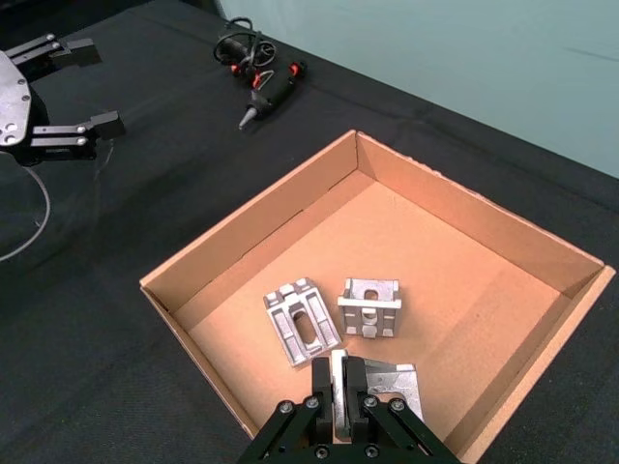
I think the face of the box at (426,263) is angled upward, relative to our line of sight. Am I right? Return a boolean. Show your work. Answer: Normal (right, down, forward): (-0.12, -0.61, -0.78)
Result: true
